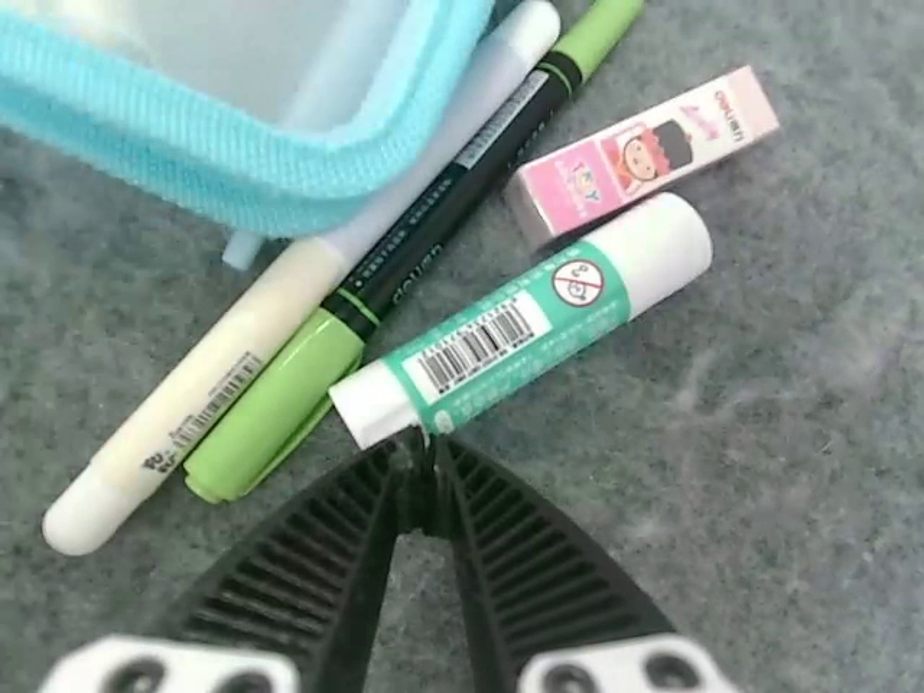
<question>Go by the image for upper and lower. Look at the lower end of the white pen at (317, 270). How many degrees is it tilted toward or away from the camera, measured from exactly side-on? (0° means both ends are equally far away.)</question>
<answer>toward by 7 degrees</answer>
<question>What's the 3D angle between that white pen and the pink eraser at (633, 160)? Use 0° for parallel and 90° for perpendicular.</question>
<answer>20 degrees</answer>
